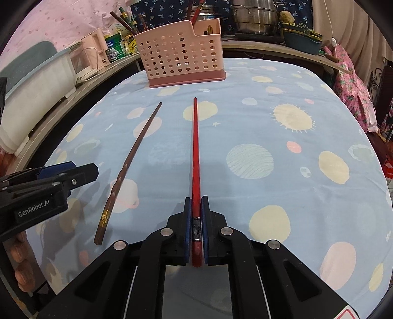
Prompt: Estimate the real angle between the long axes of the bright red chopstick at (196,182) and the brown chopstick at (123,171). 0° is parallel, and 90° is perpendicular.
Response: 11 degrees.

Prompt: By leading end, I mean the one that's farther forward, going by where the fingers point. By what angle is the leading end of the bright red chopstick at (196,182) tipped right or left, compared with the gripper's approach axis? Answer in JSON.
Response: {"direction": "left", "degrees": 1}

